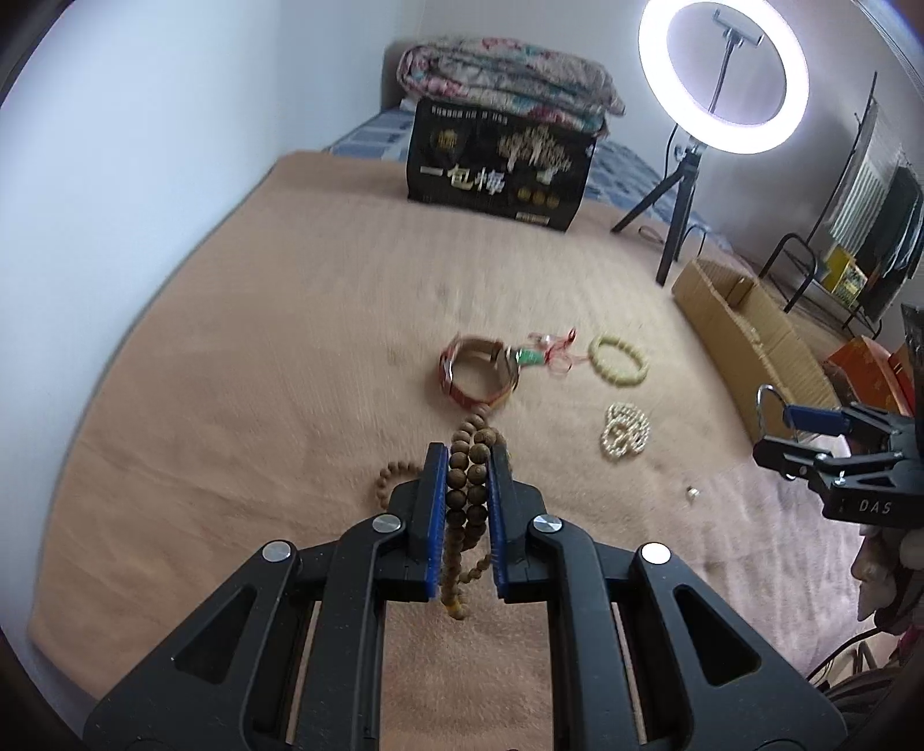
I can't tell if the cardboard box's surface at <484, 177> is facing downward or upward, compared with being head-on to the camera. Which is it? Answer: down
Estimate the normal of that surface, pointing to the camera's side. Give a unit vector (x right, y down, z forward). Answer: x=-0.05, y=0.66, z=-0.75
